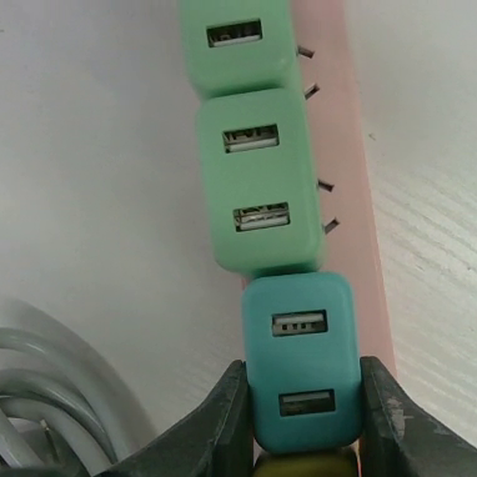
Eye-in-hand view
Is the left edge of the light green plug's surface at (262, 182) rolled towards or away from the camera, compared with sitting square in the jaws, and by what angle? away from the camera by 1°
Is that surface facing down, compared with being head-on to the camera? no
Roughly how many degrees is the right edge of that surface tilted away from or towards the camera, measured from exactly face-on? towards the camera by 7°
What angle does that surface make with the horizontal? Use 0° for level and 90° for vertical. 1°
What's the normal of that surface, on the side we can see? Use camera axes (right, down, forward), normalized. [-0.16, -0.10, -0.98]
